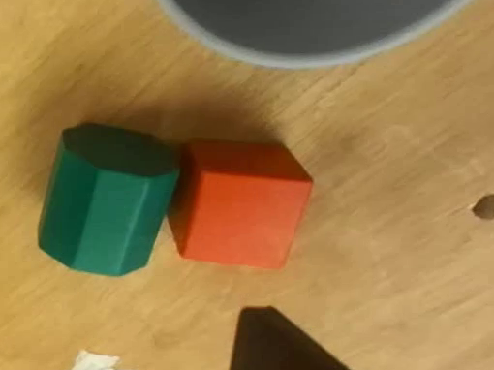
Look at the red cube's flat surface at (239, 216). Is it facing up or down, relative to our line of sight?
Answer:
Down.
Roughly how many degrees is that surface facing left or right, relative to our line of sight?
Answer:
16 deg right.
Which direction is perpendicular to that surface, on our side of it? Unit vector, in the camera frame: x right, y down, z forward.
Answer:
x=0.25, y=0.42, z=-0.87
